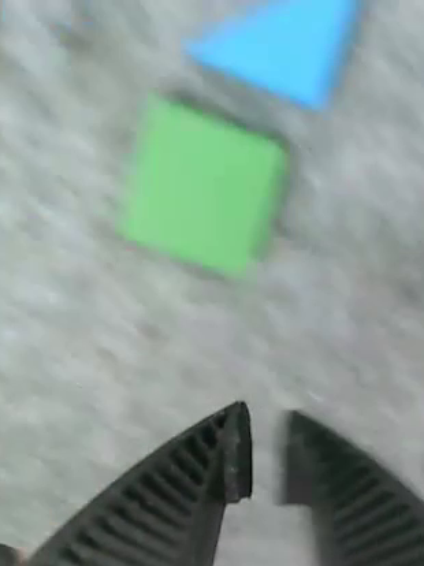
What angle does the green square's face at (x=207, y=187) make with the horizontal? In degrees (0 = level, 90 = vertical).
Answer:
1°
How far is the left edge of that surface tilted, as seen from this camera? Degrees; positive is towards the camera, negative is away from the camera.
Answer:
-7
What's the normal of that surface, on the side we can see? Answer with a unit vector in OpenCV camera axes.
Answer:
x=-0.10, y=0.27, z=-0.96
